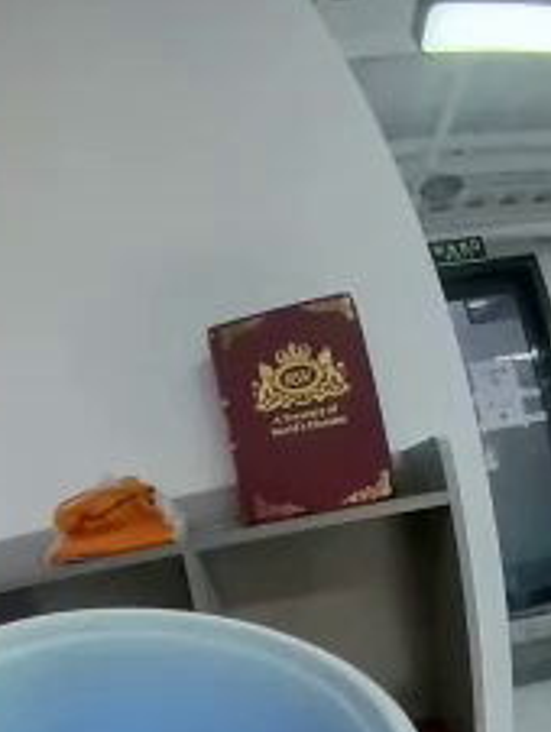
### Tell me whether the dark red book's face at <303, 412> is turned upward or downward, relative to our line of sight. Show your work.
Normal (right, down, forward): (-0.09, -0.29, -0.95)
Result: Up.

